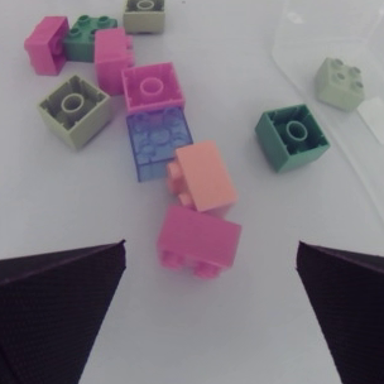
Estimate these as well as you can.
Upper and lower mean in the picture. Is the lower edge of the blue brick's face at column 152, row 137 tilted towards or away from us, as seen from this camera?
Towards us.
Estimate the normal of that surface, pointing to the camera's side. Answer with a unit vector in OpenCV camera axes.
x=0.12, y=-0.35, z=-0.93
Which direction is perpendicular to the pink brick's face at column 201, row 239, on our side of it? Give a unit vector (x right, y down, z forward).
x=0.08, y=-0.37, z=-0.92
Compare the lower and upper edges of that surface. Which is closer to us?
The lower edge.
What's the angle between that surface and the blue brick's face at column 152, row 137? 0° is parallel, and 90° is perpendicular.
2°.
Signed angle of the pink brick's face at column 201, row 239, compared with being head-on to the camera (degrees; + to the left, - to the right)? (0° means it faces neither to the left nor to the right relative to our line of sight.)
-7
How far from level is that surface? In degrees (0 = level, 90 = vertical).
1°.
